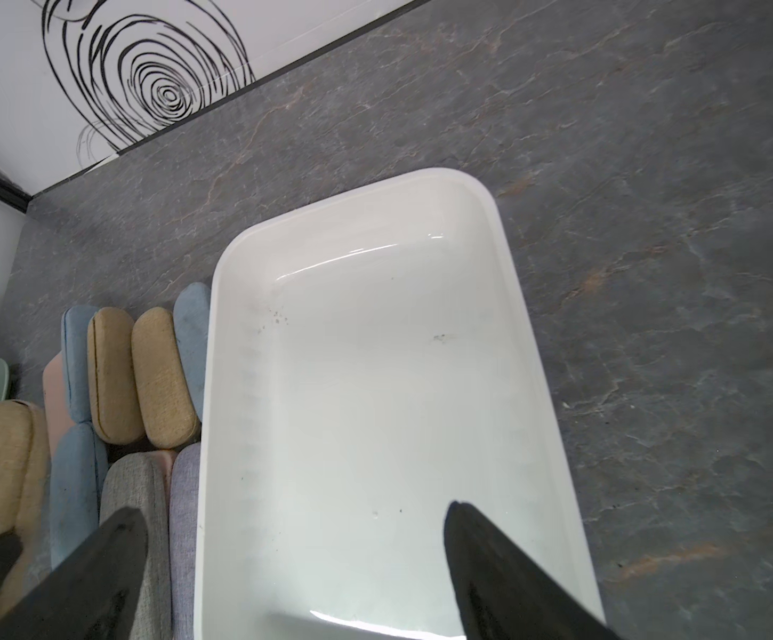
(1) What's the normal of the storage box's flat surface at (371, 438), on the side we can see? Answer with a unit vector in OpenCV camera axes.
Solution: [-0.19, -0.29, -0.94]
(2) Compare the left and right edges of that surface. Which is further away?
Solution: the left edge
